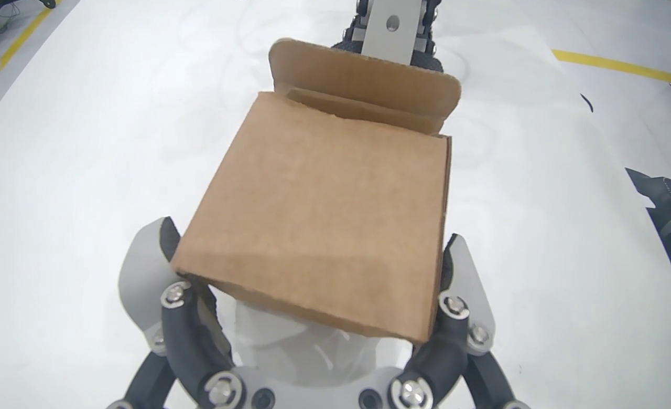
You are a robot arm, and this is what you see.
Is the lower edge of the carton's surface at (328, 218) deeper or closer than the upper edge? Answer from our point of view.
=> Closer
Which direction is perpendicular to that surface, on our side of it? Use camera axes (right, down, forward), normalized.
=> (0.09, -0.48, -0.87)
